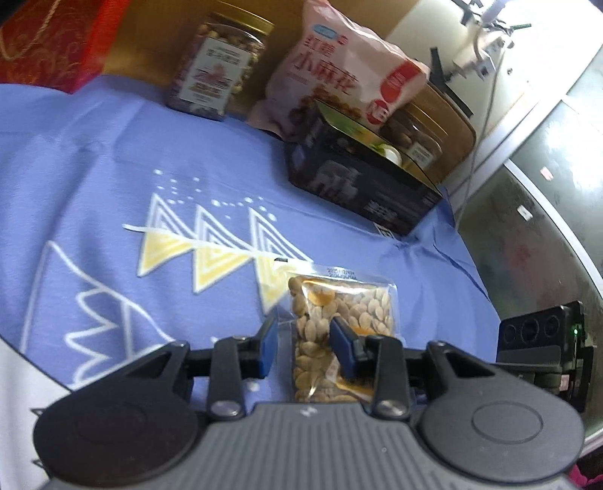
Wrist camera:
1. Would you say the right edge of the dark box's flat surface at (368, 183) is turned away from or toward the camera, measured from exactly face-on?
away
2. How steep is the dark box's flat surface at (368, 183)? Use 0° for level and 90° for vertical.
90°
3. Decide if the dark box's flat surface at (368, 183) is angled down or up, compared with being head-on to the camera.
down
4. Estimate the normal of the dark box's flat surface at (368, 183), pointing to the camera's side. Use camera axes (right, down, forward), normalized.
x=0.10, y=0.70, z=-0.71
